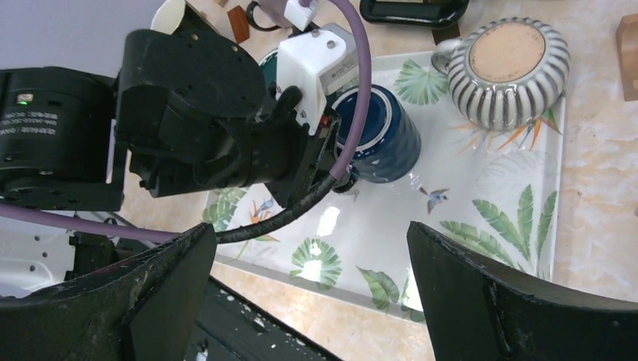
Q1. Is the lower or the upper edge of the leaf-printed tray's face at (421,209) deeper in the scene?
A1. upper

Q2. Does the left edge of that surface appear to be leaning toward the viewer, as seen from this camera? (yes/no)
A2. no

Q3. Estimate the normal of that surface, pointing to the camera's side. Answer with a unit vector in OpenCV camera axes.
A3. [-0.47, -0.26, -0.84]

